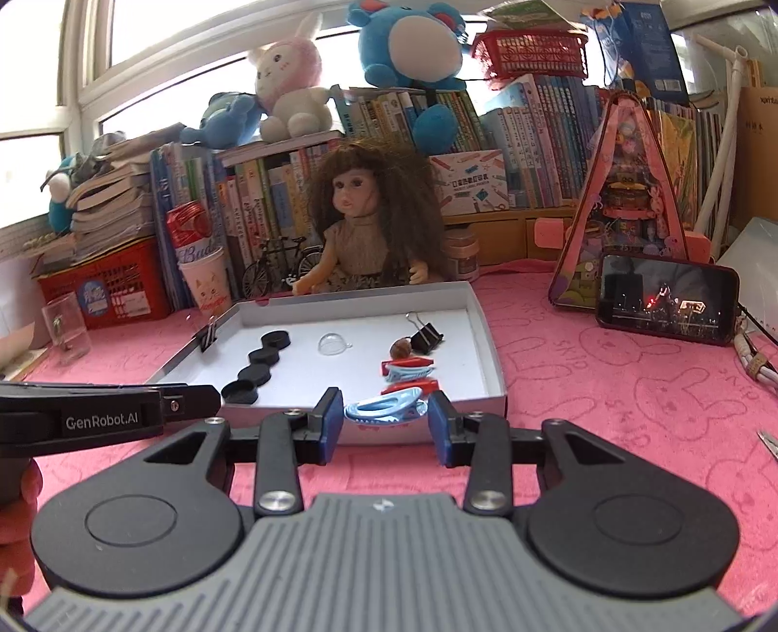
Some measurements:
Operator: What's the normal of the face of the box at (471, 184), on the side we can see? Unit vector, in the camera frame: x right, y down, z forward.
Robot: x=-0.01, y=0.34, z=-0.94
